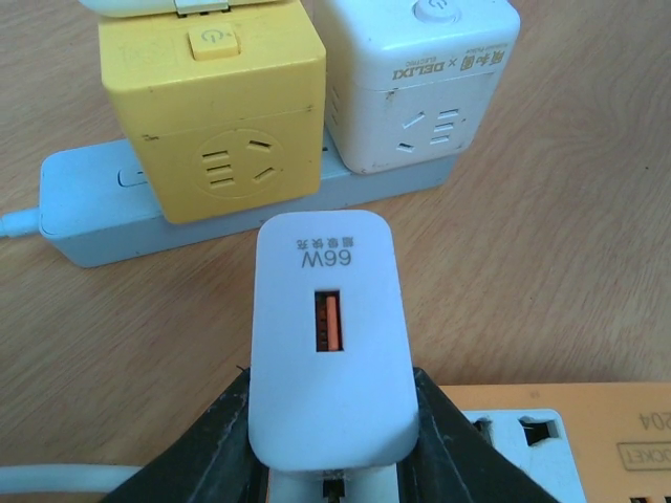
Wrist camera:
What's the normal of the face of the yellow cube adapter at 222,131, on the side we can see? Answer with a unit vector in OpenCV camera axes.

[0.31, 0.83, -0.47]

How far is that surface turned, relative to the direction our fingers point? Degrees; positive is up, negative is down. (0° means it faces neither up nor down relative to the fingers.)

-34

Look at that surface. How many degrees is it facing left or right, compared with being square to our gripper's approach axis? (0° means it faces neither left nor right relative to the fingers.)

right by 23°

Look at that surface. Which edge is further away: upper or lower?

the lower edge

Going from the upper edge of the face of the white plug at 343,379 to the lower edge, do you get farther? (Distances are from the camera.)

no

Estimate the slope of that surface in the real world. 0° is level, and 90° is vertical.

2°

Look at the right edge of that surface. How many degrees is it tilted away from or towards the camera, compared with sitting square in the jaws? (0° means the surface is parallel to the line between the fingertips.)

away from the camera by 2°

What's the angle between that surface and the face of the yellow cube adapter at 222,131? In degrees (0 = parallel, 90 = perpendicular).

90°

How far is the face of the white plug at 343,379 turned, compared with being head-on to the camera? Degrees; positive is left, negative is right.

-3

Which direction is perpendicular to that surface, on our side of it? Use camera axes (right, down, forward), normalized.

[0.04, -0.51, -0.86]

